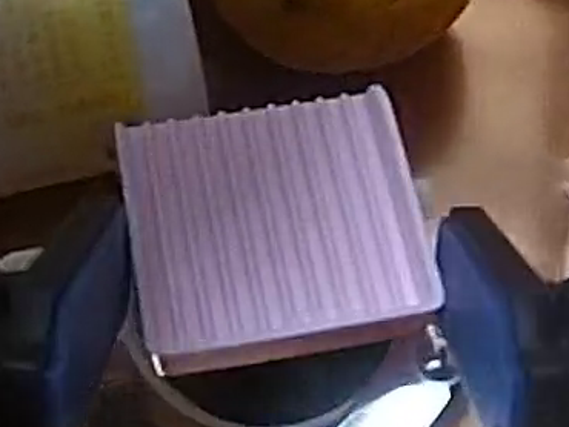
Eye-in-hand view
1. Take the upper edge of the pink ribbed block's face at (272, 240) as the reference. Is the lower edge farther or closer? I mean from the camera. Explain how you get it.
Normal (right, down, forward): x=0.01, y=-0.47, z=-0.88
Result: closer
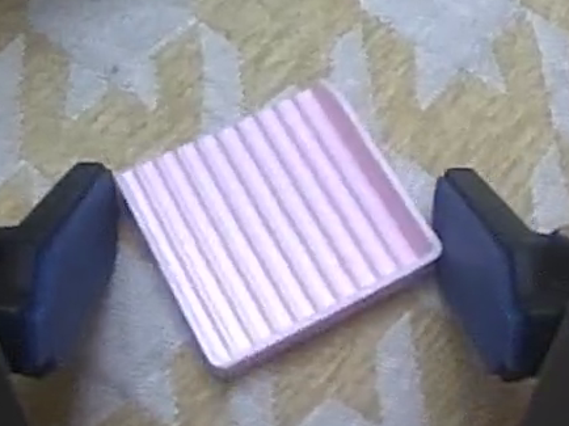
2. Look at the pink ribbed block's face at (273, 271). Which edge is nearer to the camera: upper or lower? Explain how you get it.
Normal (right, down, forward): x=-0.03, y=-0.24, z=-0.97
Result: lower
